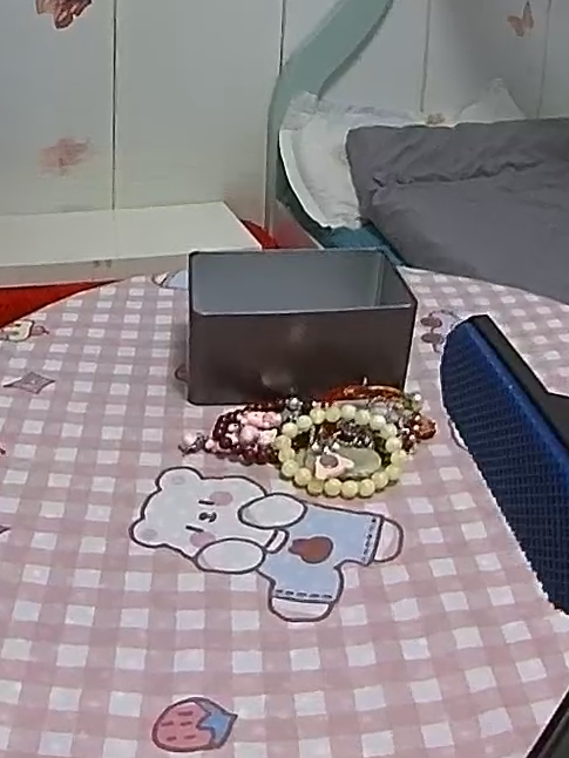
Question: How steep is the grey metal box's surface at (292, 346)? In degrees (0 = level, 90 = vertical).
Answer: 90°

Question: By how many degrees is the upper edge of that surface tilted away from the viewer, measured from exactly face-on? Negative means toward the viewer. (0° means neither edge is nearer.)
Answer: -30

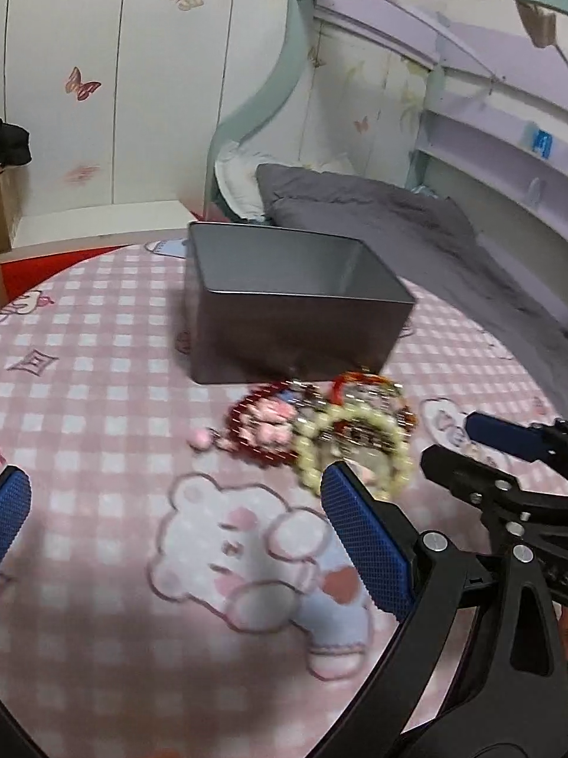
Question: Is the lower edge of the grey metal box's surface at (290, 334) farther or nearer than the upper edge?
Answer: farther

